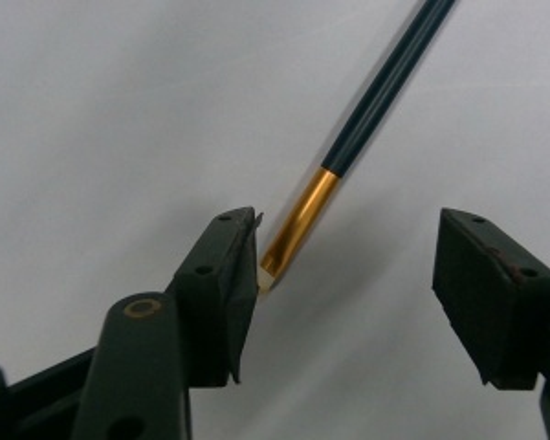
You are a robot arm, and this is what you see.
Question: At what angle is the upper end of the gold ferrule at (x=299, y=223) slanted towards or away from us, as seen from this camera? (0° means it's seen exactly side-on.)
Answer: Towards by 7°

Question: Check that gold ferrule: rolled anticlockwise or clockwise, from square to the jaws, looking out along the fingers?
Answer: Clockwise

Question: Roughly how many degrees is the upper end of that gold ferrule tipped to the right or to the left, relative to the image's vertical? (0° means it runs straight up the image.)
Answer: Right by 31°

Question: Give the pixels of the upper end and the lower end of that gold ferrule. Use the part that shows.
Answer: (x=330, y=172) and (x=268, y=274)

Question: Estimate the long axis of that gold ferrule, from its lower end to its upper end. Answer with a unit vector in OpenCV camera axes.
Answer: x=0.51, y=-0.85, z=-0.14

